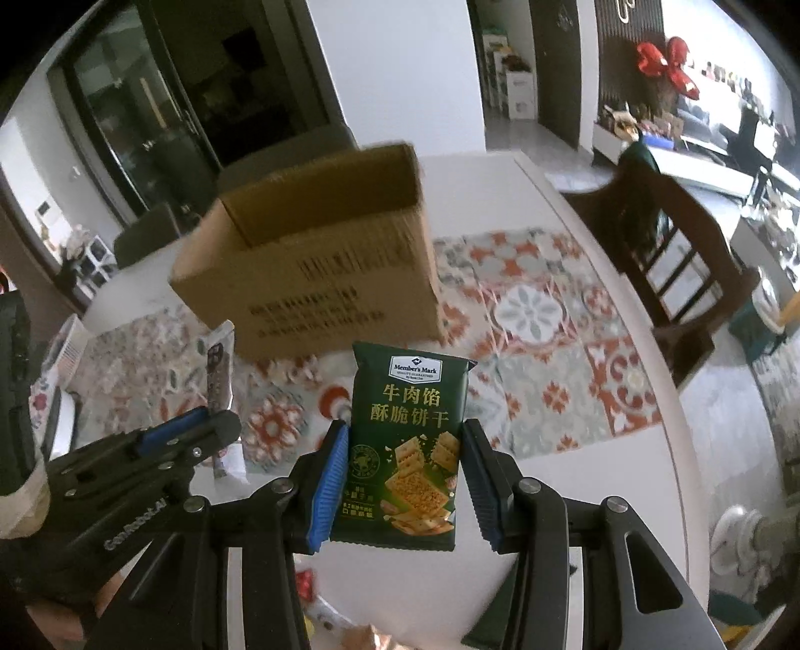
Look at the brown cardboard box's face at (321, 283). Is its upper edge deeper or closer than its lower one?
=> closer
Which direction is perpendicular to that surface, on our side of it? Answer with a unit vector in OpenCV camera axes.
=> x=0.03, y=0.81, z=-0.59
